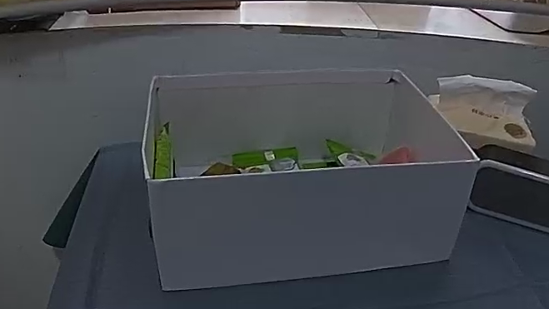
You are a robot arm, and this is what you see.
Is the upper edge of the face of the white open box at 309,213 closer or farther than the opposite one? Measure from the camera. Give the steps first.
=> Normal (right, down, forward): (0.17, 0.52, -0.83)
Result: Closer
